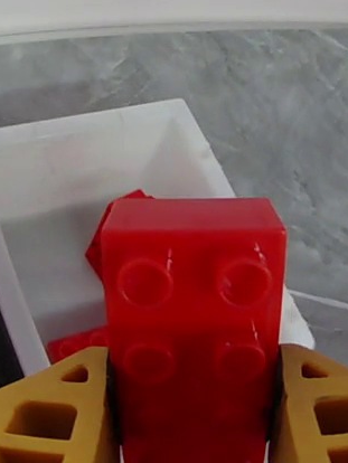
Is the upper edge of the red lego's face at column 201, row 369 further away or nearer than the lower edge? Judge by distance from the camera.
Nearer.
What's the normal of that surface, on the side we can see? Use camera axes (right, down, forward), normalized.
[-0.03, 0.28, -0.96]
